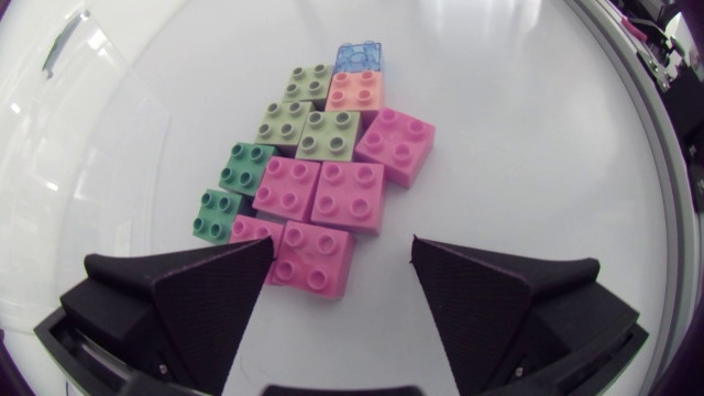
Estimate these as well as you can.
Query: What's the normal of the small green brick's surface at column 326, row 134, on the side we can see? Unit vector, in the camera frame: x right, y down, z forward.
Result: (-0.20, -0.33, -0.92)
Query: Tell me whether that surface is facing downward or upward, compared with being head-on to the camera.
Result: upward
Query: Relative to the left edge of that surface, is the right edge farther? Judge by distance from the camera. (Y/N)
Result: N
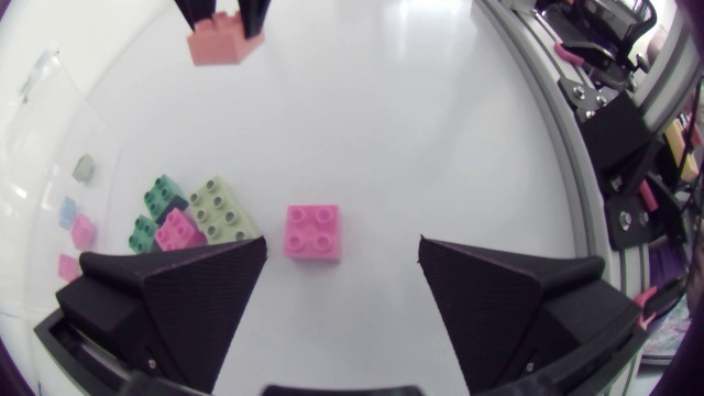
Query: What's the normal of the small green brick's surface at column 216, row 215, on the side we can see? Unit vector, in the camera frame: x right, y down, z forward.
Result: (-0.08, -0.38, -0.92)
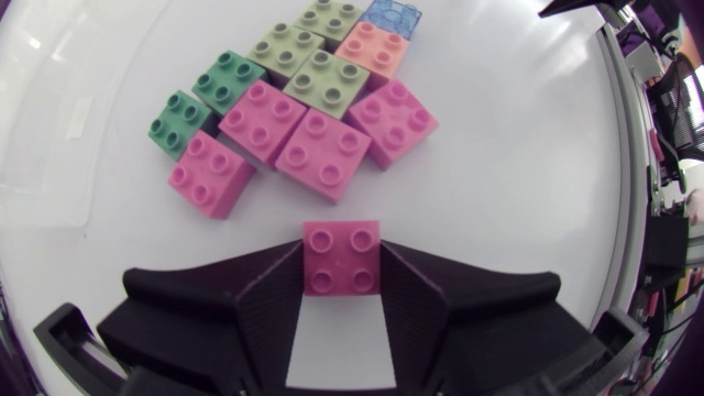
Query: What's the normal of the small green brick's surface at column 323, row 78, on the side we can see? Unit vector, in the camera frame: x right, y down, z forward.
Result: (0.08, -0.11, -0.99)
